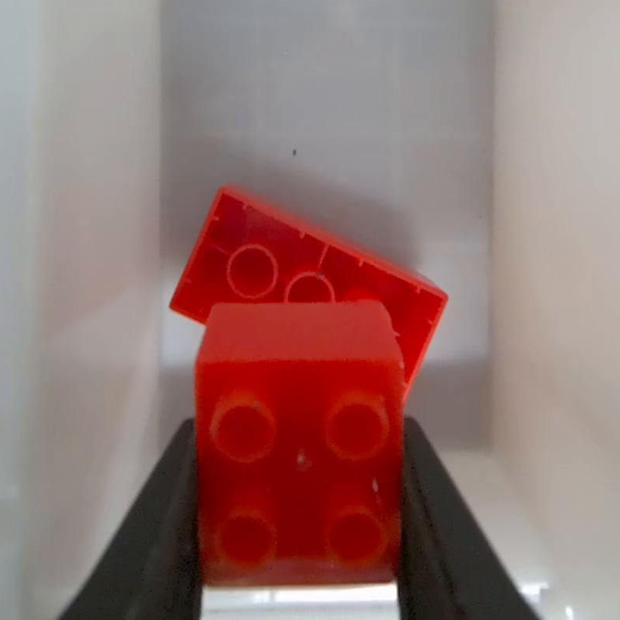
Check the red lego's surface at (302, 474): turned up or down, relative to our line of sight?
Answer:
Down.
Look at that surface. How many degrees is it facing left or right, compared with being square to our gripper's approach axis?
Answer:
Right by 1 deg.
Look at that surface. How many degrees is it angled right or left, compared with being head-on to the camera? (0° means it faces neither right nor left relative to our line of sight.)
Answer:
Right by 2 deg.
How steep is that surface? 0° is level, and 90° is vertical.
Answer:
1 deg.
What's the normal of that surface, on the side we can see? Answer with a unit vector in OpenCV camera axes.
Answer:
x=0.04, y=0.29, z=-0.96
